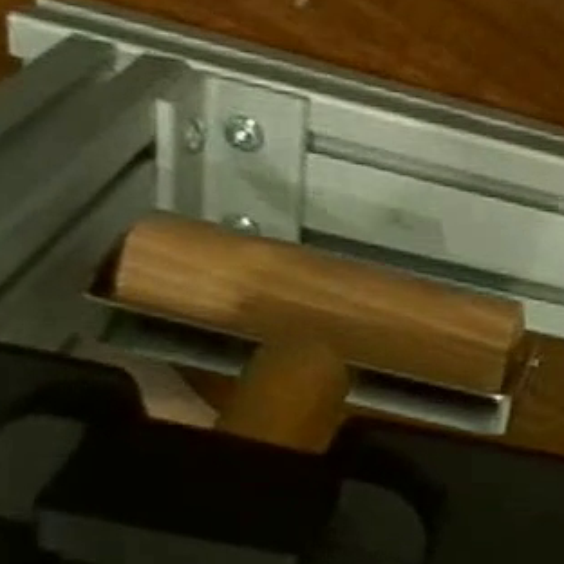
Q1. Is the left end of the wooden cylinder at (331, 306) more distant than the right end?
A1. yep

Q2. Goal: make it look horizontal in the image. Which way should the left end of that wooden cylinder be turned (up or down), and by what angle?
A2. turn it 15° down

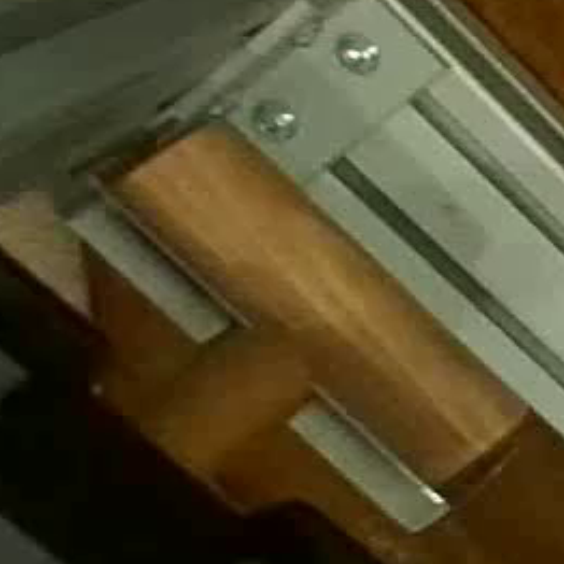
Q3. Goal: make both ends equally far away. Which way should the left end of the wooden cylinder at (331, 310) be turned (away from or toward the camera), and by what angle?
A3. turn it 1° away from the camera

